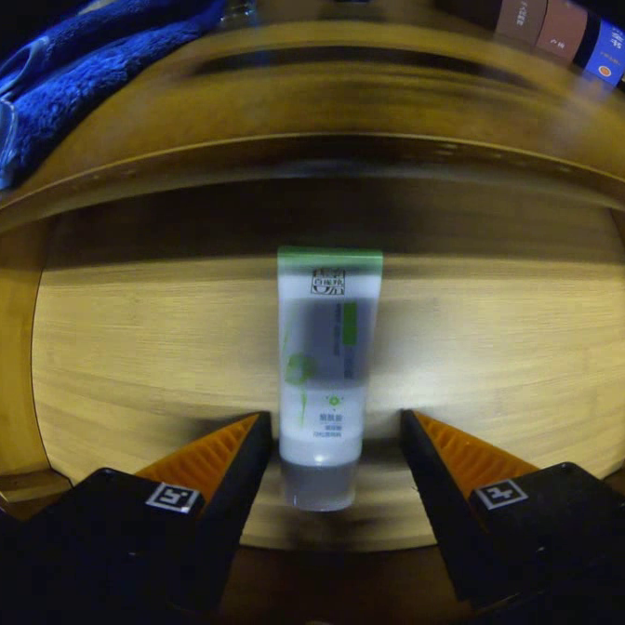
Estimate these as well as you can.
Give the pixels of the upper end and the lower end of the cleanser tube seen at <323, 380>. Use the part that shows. <335, 248> and <312, 510>
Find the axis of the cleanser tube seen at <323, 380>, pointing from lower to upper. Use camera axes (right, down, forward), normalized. x=0.08, y=-1.00, z=0.03
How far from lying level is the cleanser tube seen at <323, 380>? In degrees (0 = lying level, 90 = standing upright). 5°
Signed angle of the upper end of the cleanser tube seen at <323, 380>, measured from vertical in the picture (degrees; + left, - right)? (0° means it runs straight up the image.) -5
